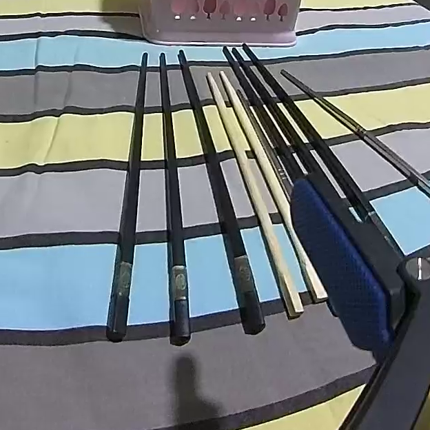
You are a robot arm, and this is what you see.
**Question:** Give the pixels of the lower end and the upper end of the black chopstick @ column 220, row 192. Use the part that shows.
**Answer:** column 255, row 333 and column 179, row 50

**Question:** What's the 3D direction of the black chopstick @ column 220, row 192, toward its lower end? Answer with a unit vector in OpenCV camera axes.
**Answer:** x=0.20, y=0.79, z=-0.58

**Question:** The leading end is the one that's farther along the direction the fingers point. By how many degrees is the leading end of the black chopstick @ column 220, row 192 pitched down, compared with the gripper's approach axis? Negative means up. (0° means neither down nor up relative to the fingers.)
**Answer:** -16

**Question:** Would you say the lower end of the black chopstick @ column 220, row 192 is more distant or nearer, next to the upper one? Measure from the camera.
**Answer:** nearer

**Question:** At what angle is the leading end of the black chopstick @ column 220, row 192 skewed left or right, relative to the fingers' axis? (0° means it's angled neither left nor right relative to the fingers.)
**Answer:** left by 2 deg

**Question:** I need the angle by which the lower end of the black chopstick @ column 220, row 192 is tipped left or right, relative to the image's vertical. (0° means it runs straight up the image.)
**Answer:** right by 15 deg

